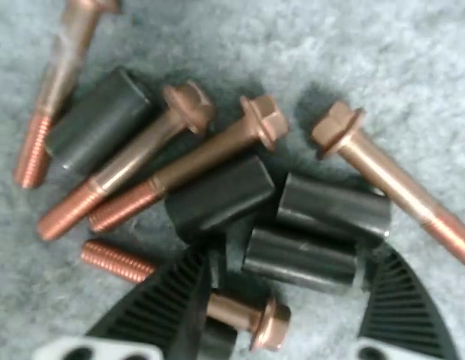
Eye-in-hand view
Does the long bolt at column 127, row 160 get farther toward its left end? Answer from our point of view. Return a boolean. true
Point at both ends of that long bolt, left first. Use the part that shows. column 42, row 238 and column 202, row 91
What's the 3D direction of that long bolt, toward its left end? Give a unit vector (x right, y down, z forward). (-0.75, 0.62, 0.25)
